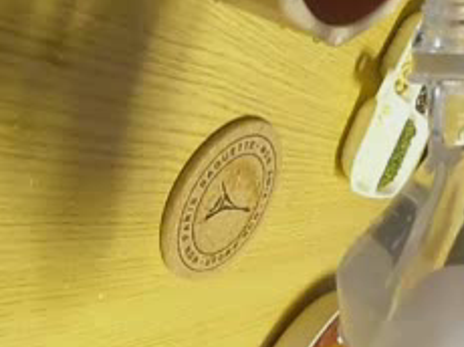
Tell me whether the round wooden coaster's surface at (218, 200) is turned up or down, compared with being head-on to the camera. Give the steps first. Normal (right, down, forward): x=0.80, y=0.33, z=-0.51
Result: Down
